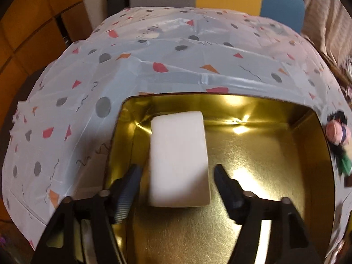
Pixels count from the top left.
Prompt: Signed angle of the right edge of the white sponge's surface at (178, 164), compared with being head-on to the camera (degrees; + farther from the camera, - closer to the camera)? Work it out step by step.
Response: Normal (right, down, forward): (-0.10, -0.34, -0.93)
Result: -5

